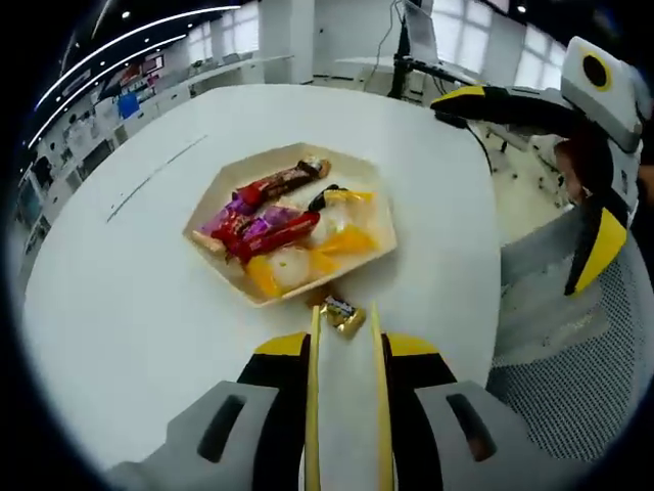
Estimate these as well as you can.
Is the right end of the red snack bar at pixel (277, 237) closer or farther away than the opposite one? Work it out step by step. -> Ends: right (321, 218); left (234, 257)
Axis, left to right (right, down, forward): (0.76, -0.39, 0.52)
Result: Farther away.
